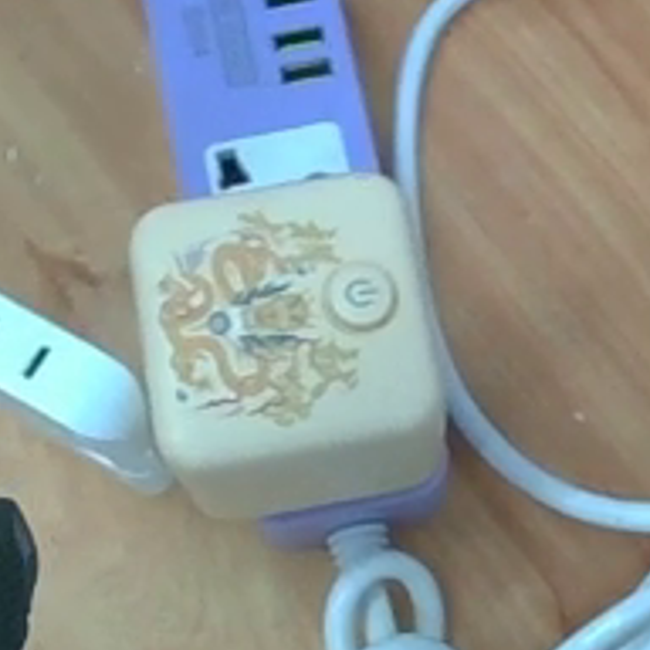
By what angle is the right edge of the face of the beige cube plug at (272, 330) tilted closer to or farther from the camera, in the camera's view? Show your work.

Normal (right, down, forward): [-0.05, -0.30, -0.95]
Result: Closer by 5 degrees.

